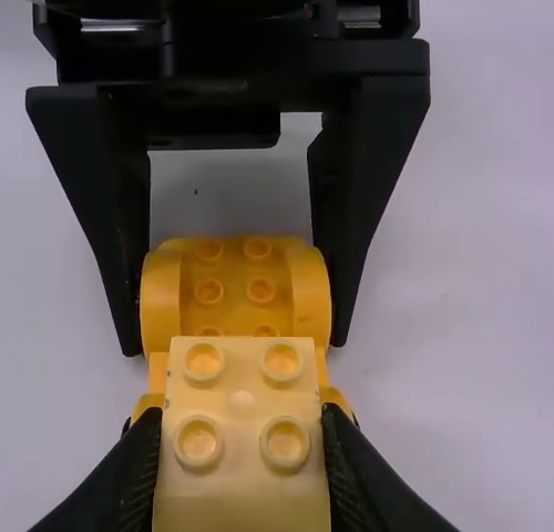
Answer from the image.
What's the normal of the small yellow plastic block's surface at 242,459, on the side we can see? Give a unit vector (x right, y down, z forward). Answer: (0.10, -0.57, -0.81)
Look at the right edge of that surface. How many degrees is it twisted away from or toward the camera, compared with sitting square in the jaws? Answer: 2 deg away
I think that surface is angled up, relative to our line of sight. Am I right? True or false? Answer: true
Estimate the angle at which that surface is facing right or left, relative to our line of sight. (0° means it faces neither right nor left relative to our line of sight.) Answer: 2 deg right
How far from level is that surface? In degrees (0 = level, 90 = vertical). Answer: 1 deg
